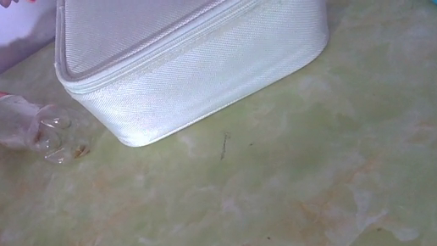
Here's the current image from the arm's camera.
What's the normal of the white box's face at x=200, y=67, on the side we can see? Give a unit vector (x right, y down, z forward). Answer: (0.26, 0.70, -0.66)
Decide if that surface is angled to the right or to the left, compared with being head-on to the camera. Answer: right
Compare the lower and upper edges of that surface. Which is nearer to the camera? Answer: upper
